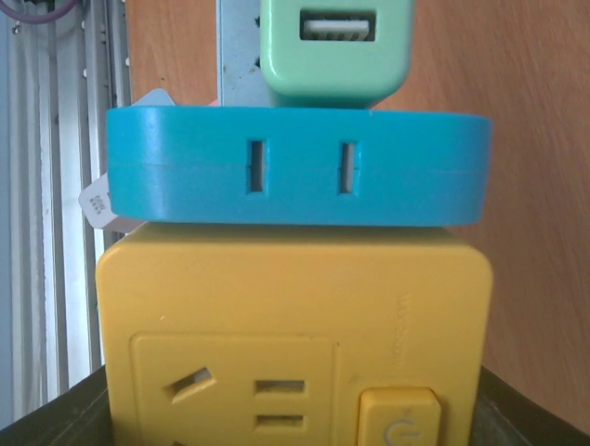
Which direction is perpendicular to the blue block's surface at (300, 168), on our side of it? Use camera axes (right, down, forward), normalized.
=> [0.03, 0.19, -0.98]
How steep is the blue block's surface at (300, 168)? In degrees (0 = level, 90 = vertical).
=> 22°
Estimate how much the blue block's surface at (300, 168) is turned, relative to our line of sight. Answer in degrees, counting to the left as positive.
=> -3
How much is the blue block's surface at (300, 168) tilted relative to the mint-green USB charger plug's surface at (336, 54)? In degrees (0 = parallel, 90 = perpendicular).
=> 1°
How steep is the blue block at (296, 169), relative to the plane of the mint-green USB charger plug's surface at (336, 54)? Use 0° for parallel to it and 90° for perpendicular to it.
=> 0°
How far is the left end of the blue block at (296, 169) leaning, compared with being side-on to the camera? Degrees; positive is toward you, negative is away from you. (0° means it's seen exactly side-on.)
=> 3
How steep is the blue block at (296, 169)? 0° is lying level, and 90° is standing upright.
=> 10°
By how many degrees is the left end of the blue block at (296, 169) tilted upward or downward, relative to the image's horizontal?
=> Downward by 1°
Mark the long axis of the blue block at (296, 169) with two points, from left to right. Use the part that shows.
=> (108, 172) and (489, 167)
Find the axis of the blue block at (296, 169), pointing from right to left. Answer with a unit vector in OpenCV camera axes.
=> [-1.00, 0.02, -0.03]
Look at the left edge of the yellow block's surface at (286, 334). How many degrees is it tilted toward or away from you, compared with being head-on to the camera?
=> Toward me by 1°
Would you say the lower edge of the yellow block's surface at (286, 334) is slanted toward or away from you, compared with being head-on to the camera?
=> Away from me
